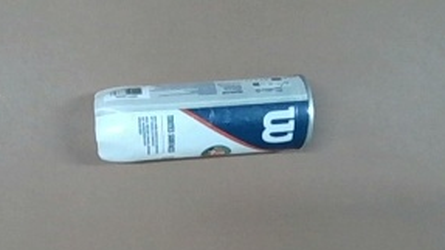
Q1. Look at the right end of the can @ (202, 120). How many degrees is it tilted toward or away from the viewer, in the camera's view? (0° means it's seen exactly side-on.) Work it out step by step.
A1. Ends: right (314, 114); left (95, 127)
Axis, left to right (right, down, forward): (0.99, -0.05, 0.15)
Result: Away by 7°.

